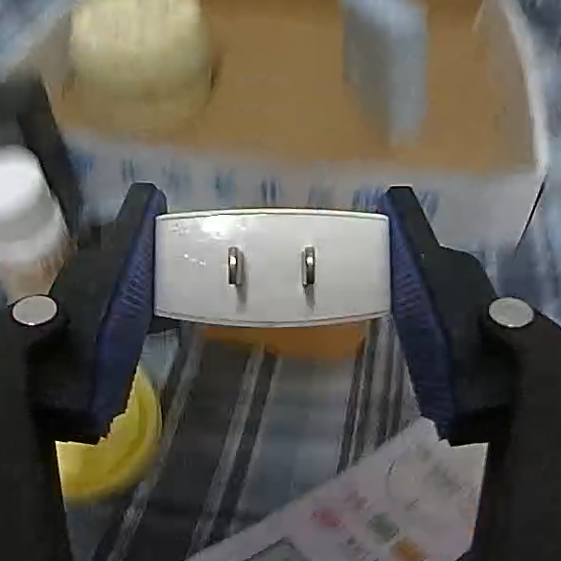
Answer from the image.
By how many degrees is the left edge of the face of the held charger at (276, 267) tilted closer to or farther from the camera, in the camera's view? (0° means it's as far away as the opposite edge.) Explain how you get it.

Normal (right, down, forward): [-0.01, -0.14, -0.99]
Result: farther from the camera by 1°

